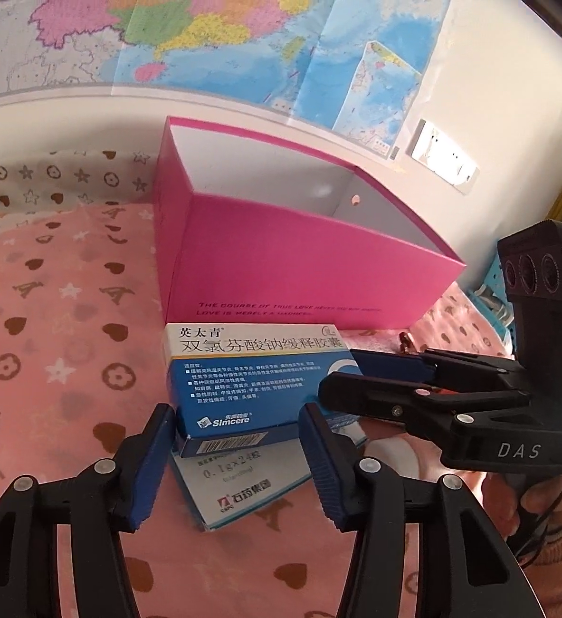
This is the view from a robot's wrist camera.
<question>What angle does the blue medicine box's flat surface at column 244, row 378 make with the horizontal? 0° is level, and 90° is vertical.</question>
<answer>4°.</answer>
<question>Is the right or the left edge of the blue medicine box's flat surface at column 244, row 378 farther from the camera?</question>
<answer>Right.</answer>
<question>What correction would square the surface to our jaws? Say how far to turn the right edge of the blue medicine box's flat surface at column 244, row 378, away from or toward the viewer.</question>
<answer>Turn it toward the viewer by 15°.</answer>
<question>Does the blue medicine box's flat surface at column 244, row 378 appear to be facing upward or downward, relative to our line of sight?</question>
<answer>Up.</answer>
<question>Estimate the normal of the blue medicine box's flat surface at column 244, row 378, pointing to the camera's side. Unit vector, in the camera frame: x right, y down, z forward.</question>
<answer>x=0.38, y=-0.67, z=-0.64</answer>
